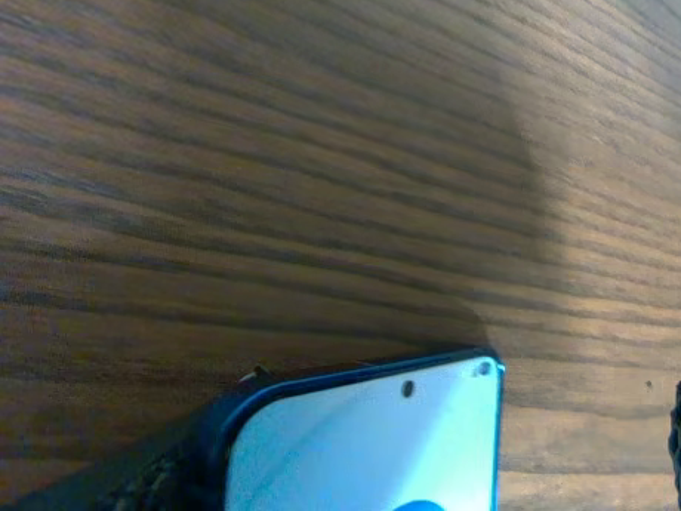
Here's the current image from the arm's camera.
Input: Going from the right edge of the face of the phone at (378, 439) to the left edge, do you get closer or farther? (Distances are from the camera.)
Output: closer
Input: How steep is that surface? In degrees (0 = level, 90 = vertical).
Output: 5 deg
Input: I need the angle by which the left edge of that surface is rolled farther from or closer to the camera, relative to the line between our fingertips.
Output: 39 deg closer to the camera
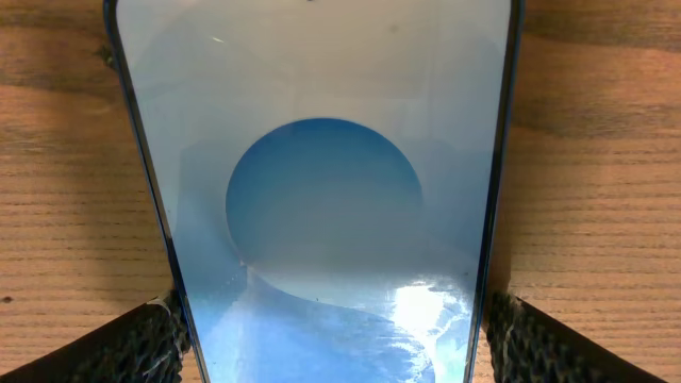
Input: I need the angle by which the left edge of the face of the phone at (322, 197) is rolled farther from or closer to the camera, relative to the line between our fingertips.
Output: 0 deg
